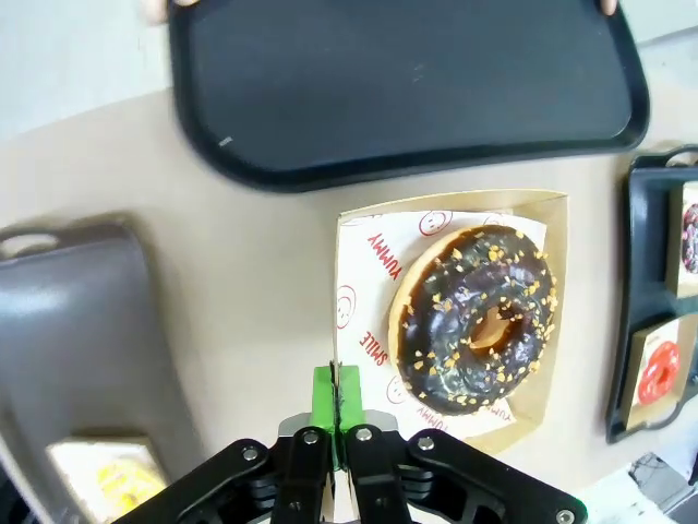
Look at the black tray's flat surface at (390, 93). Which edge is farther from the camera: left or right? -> right
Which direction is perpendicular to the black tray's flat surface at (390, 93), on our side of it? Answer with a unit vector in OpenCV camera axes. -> (0.14, 0.17, -0.98)
